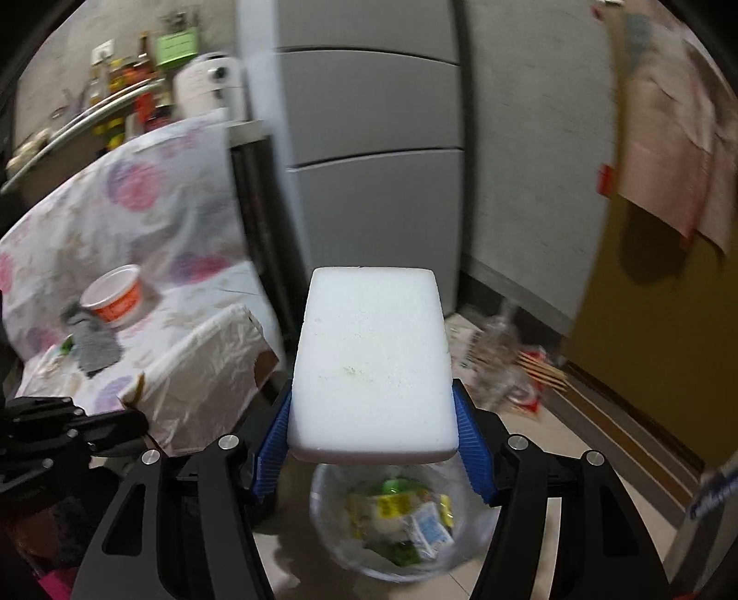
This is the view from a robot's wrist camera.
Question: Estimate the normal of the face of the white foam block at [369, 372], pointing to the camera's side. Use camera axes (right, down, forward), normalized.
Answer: (-0.01, -0.69, -0.72)

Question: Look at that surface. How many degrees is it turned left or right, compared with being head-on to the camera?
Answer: 1 degree left.

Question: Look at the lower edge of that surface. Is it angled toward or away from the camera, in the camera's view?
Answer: Toward.

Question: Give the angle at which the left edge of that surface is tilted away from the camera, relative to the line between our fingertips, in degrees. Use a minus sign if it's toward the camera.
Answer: 0

